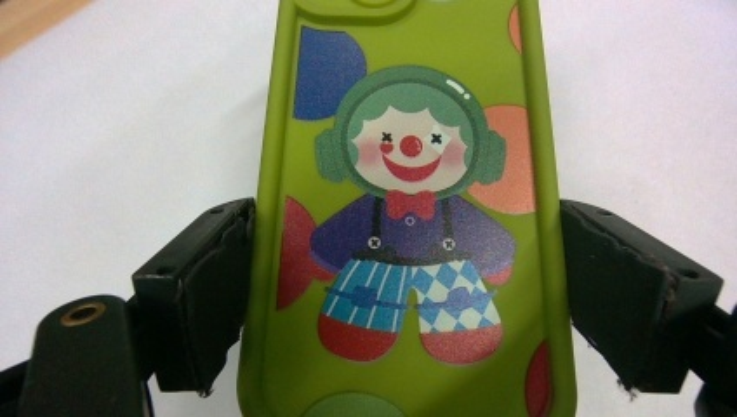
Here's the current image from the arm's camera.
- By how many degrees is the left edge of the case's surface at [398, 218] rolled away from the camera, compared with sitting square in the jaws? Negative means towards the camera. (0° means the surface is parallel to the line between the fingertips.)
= 1
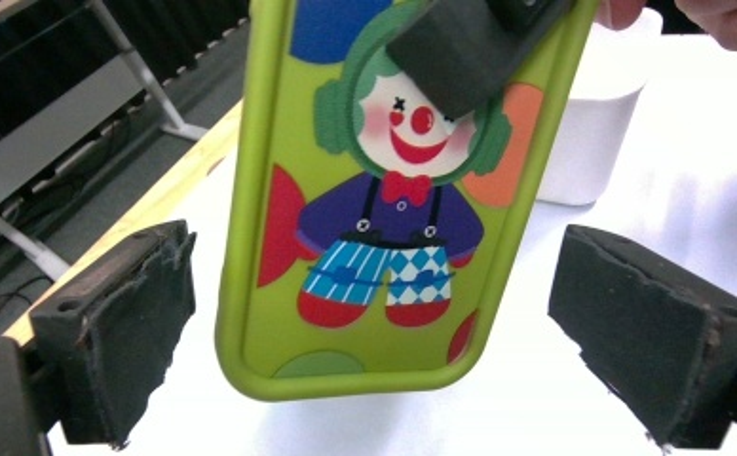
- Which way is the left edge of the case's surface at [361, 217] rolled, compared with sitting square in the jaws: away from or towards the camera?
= Towards the camera.
